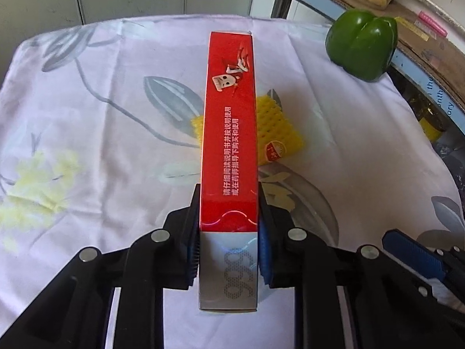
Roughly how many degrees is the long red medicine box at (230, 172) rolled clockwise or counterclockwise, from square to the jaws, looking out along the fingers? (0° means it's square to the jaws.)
CW by 1°
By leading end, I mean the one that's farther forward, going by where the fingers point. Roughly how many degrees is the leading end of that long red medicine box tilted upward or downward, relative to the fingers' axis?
up by 54°
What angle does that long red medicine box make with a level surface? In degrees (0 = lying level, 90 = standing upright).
16°
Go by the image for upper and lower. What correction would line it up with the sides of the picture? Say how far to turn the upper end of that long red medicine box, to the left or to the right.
turn it left by 1°
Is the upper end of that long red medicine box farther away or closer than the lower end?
farther away
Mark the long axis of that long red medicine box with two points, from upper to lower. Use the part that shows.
(231, 32) and (229, 310)
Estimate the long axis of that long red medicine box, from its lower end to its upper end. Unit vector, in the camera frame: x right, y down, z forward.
(0.01, -0.99, 0.17)
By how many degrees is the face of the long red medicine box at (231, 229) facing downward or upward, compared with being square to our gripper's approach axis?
up by 34°
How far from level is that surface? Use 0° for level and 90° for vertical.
18°
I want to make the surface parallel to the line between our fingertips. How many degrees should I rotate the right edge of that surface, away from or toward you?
turn it toward me by 2°
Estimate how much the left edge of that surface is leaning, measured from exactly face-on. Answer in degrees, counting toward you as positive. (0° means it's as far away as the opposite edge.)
3
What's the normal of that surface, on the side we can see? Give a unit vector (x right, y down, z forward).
(0.06, -0.15, -0.99)
